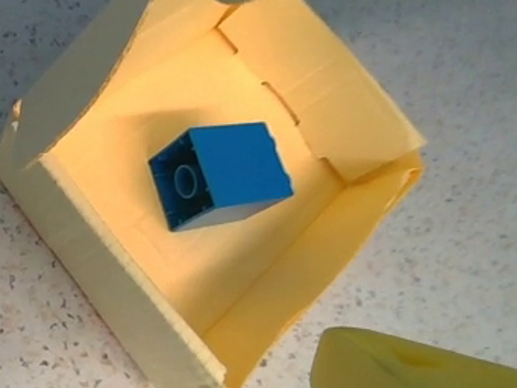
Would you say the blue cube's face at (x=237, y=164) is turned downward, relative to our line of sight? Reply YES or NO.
NO
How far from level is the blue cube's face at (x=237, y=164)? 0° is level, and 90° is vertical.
2 degrees
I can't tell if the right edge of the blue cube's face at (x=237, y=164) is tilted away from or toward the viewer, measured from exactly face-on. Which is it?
away
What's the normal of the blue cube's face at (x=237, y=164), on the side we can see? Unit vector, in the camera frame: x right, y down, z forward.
[0.61, -0.30, -0.73]
